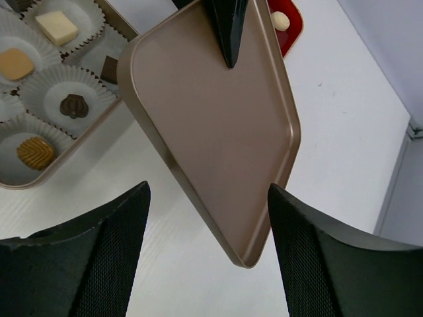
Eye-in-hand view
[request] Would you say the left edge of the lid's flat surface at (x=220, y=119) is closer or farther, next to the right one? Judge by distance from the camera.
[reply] closer
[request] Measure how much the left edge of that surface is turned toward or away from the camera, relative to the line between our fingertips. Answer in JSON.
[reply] {"direction": "toward", "degrees": 54}
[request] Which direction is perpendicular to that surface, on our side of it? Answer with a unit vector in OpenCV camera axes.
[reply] (0.81, 0.00, -0.59)
